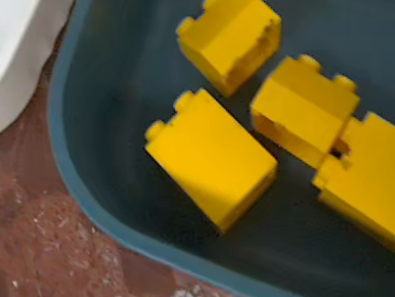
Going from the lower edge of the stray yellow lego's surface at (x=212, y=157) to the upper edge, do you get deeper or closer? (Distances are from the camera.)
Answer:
Deeper
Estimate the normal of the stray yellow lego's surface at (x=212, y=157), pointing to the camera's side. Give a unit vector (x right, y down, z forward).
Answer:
(-0.08, -0.21, -0.98)
